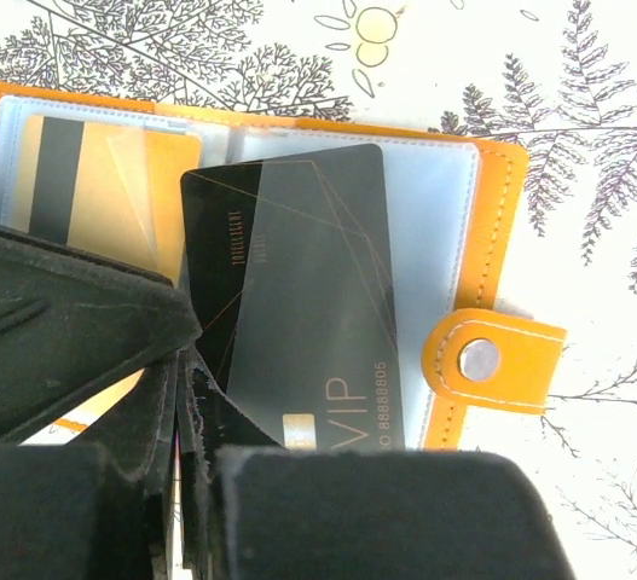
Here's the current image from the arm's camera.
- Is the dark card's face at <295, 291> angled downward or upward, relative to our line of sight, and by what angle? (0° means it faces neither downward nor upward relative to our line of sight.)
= Down by 2°.
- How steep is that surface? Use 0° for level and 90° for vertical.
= 3°.
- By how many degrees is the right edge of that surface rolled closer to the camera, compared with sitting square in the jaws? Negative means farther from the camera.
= 12
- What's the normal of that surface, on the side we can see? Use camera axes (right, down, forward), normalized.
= (0.04, 0.04, -1.00)
